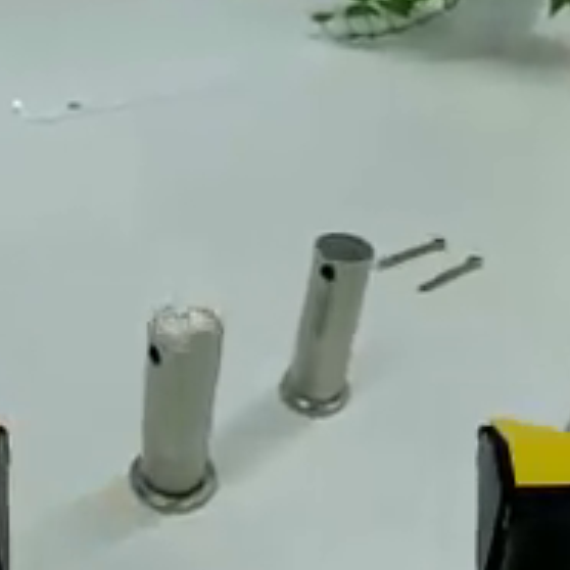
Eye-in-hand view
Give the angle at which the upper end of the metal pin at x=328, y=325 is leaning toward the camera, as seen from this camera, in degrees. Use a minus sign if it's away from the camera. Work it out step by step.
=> Ends: upper x=347, y=235; lower x=307, y=415
Axis, lower to upper (right, down, forward): [0.13, -0.82, -0.55]
Result: 37
